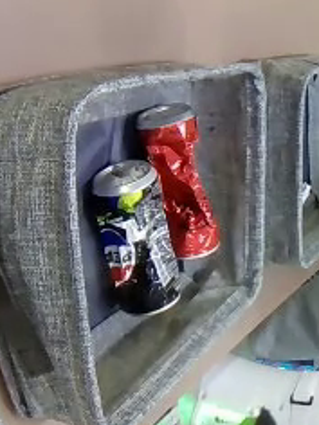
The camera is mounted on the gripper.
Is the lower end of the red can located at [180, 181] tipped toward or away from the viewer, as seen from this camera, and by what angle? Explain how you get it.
Ends: lower [202, 256]; upper [160, 105]
Axis, upper to lower (right, down, forward): (0.28, 0.86, 0.42)
Result: Away by 23°.
